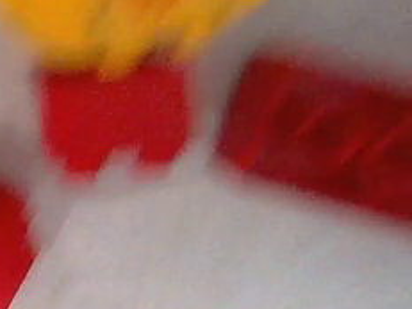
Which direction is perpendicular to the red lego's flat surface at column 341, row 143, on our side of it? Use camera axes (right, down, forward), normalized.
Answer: x=0.35, y=0.19, z=-0.92
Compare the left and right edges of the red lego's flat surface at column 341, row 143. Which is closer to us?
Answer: the left edge
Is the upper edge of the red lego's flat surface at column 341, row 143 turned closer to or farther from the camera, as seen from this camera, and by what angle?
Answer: closer to the camera by 12°
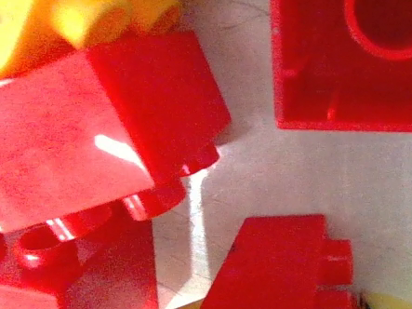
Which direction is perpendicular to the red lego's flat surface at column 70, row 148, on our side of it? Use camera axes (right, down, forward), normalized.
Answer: x=-0.34, y=0.36, z=-0.87
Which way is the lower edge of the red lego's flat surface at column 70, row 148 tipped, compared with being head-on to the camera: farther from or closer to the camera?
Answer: farther from the camera
